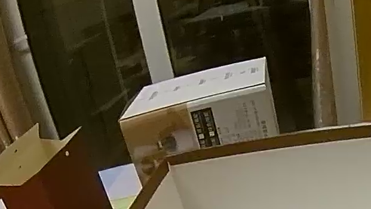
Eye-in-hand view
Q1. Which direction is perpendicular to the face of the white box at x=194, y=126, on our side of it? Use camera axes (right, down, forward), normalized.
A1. [-0.16, 0.30, -0.94]

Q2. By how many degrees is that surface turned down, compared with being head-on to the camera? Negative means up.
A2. 20

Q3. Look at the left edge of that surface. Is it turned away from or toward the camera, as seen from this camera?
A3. Away.

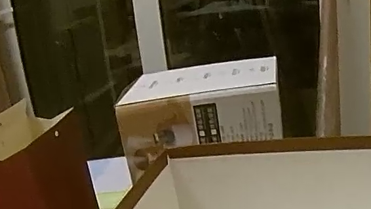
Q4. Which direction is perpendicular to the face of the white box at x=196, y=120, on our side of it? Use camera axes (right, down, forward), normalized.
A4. [-0.16, 0.28, -0.95]

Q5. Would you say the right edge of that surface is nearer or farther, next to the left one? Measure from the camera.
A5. Nearer.

